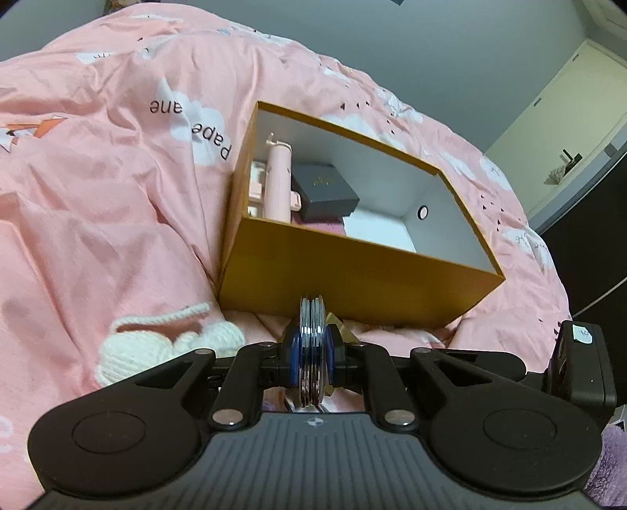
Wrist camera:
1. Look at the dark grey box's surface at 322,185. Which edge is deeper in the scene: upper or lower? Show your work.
Normal (right, down, forward): (0.32, -0.61, -0.73)
Result: the upper edge
